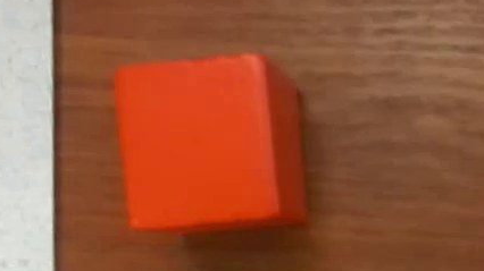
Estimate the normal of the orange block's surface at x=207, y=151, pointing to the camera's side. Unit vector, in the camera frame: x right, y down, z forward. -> (-0.31, -0.14, -0.94)
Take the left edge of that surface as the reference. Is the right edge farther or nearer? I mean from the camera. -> Nearer.
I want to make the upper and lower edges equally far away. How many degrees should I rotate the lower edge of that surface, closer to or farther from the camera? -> Turn it farther from the camera by 7°.
